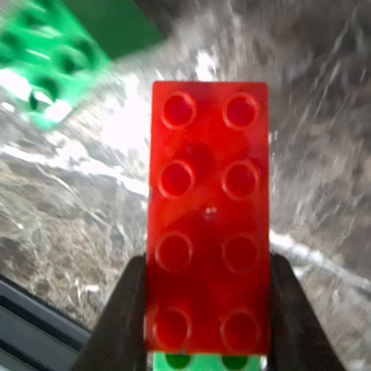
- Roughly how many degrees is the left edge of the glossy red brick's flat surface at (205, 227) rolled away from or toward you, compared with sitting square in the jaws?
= away from me by 2°
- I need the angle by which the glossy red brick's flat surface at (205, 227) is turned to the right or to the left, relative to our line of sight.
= to the left by 2°
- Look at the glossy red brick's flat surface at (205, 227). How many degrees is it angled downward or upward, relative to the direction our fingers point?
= upward by 36°
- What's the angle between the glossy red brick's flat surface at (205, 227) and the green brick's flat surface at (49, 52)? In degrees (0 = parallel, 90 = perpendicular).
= 22°
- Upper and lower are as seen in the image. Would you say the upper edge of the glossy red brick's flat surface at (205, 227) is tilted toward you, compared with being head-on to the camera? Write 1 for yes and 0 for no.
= 1
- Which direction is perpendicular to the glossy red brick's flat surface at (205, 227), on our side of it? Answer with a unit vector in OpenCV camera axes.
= [-0.09, 0.11, -0.99]
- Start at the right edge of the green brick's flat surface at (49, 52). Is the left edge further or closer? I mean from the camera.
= further
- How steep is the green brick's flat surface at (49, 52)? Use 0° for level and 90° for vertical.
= 3°
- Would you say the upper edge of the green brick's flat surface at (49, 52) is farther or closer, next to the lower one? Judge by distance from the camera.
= closer
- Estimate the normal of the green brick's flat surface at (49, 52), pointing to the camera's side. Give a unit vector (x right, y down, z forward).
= [-0.11, 0.47, -0.87]
